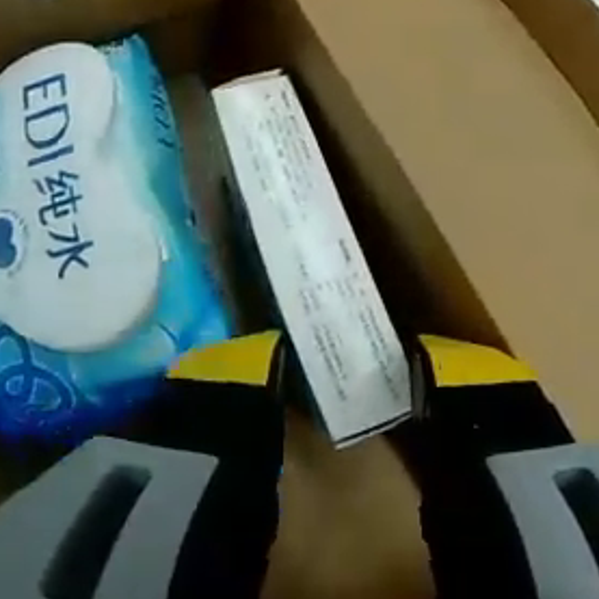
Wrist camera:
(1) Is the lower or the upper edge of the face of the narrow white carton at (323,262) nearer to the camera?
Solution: the lower edge
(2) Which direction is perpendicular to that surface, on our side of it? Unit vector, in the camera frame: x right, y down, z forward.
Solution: x=0.06, y=-0.19, z=-0.98
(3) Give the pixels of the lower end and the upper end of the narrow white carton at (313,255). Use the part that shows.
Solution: (391,429) and (242,77)
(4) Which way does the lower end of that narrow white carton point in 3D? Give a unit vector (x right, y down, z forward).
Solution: x=0.37, y=0.92, z=-0.16
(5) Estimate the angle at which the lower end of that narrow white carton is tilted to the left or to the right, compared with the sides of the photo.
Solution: to the right by 23 degrees
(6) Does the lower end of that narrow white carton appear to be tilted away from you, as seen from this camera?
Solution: no
